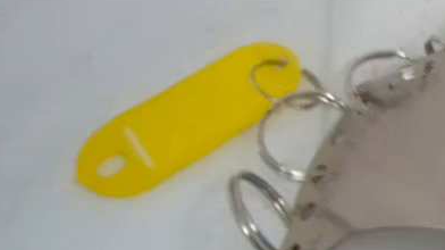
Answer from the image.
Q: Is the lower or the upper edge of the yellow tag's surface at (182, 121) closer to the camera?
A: The lower edge.
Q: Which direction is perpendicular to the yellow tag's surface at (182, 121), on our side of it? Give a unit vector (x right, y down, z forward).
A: (-0.27, -0.51, -0.82)
